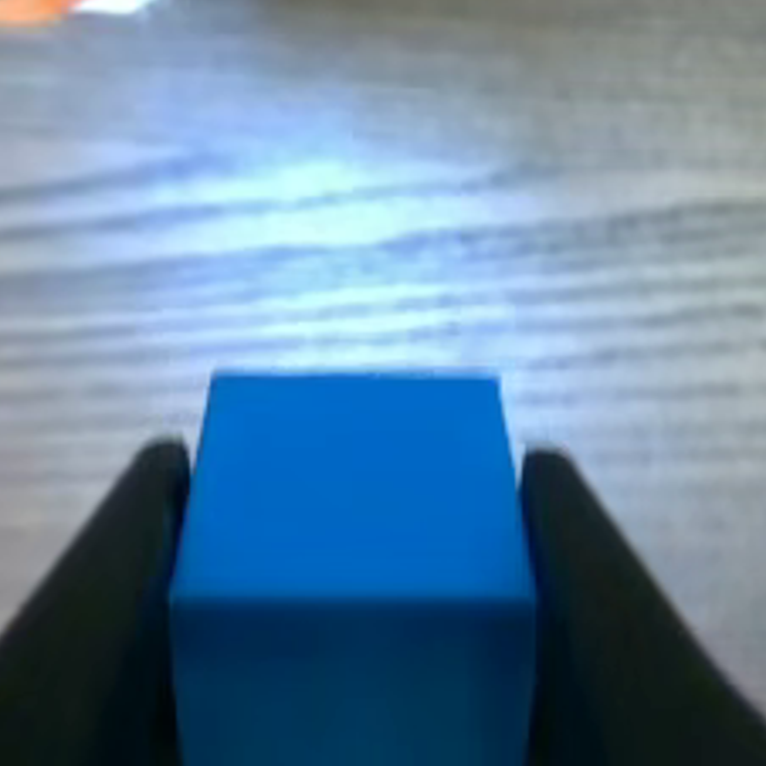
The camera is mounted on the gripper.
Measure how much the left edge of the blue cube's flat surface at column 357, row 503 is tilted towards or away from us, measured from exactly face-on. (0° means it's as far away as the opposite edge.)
towards by 1 deg
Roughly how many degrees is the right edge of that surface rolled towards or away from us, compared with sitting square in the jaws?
towards by 1 deg
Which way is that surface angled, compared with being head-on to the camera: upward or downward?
up
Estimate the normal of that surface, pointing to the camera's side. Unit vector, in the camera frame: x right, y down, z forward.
x=0.02, y=-0.75, z=-0.66
